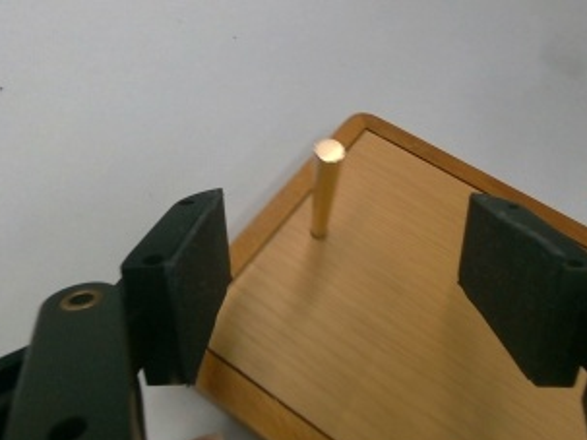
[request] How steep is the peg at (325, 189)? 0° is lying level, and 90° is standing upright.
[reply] 84°
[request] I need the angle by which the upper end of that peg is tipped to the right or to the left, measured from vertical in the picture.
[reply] 9° to the right
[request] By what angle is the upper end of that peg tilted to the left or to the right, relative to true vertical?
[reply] 2° to the left
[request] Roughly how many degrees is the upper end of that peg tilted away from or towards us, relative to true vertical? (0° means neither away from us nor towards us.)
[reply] 6° away from us
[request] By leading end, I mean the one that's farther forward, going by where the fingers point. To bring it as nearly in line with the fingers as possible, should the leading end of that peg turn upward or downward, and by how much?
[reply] turn it 56° upward
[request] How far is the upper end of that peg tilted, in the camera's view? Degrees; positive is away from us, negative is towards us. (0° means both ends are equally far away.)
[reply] -46
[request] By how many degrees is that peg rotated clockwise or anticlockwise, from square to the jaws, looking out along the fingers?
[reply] 7° clockwise
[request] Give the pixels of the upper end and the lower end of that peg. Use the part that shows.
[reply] (333, 138) and (317, 238)
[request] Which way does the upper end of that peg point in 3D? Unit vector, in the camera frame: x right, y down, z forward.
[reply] (0.06, -0.64, -0.76)
